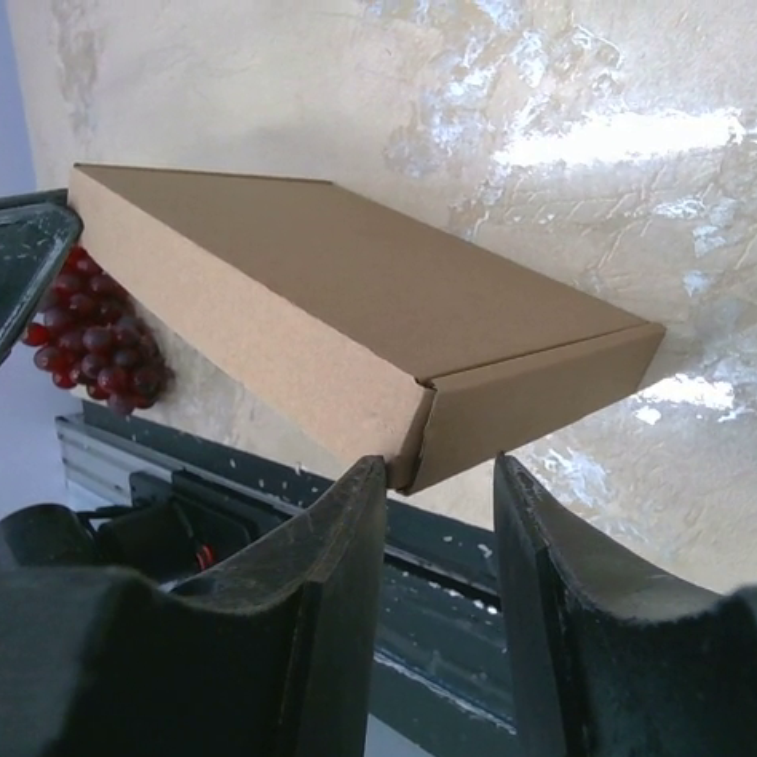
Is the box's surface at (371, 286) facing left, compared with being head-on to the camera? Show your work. Normal (right, down, forward): [0.19, -0.88, -0.43]
Result: No.
